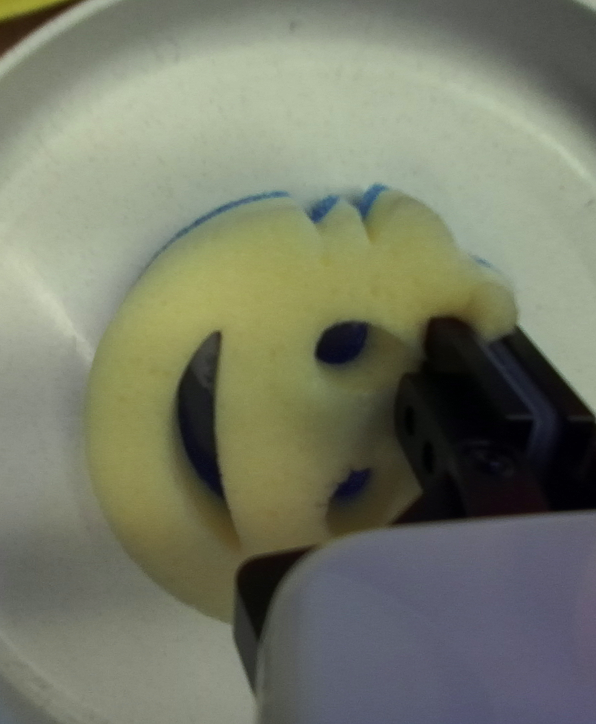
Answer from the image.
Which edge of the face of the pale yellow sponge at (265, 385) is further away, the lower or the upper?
Lower.
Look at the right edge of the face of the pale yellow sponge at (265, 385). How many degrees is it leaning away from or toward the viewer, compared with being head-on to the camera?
0°.
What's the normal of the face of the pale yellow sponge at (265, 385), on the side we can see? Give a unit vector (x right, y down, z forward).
[0.04, 0.29, -0.96]
